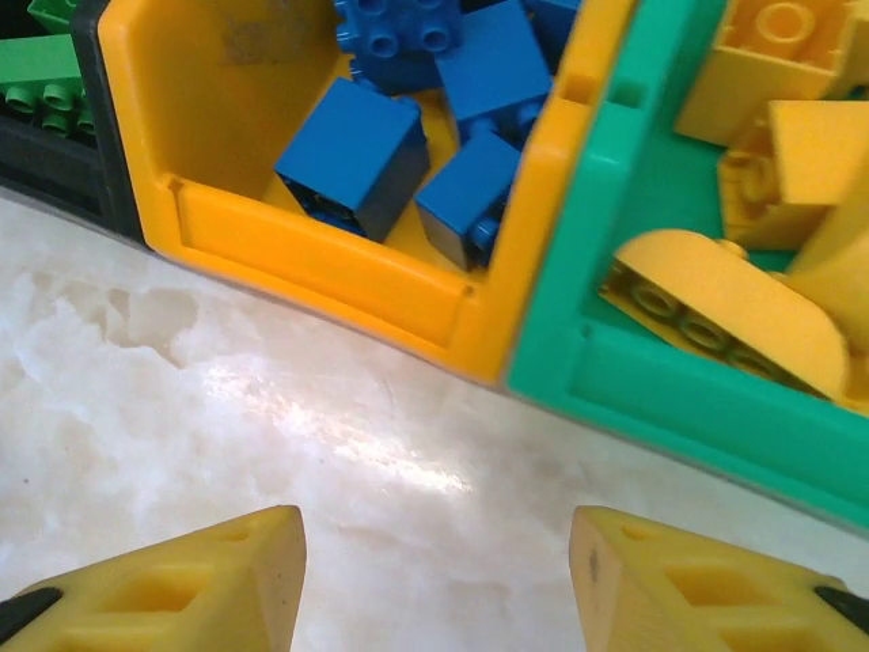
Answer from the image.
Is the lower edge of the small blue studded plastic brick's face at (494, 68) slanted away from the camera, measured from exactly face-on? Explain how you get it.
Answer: Normal (right, down, forward): [-0.10, -0.26, -0.96]
Result: no
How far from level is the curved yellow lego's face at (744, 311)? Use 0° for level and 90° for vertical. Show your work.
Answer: Normal (right, down, forward): [-0.15, -0.22, -0.96]
Up: [-0.14, -0.27, -0.95]
Result: 3°
